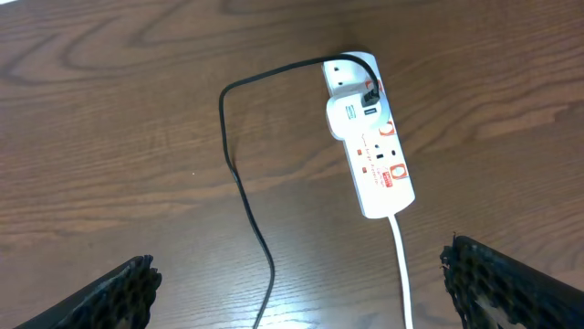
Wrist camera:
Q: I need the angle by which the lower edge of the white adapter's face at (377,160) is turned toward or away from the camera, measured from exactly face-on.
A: toward by 3°
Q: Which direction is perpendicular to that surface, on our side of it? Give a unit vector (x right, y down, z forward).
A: [-0.06, -0.03, -1.00]
